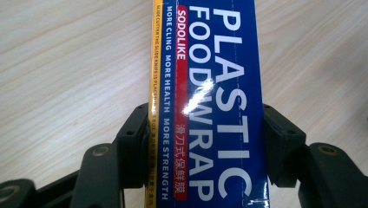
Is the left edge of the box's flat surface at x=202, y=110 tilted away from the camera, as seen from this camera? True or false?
False.
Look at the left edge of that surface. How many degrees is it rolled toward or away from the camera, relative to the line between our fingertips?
Toward by 5°.
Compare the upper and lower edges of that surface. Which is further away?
Upper.
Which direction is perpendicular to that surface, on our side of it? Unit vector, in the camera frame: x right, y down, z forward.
[0.09, -0.23, -0.97]
